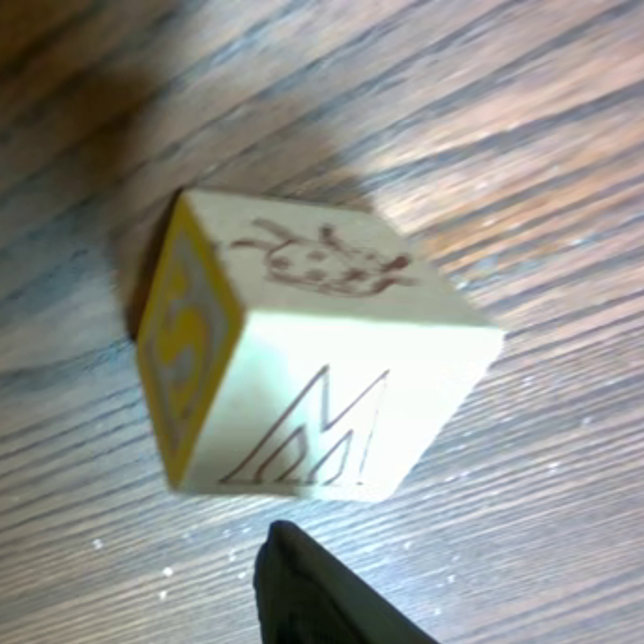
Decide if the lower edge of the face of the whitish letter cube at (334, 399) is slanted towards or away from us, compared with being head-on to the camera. away from us
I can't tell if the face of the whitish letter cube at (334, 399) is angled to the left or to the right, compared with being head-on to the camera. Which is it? to the right
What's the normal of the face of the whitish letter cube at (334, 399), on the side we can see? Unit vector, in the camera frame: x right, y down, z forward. (0.37, 0.57, -0.73)
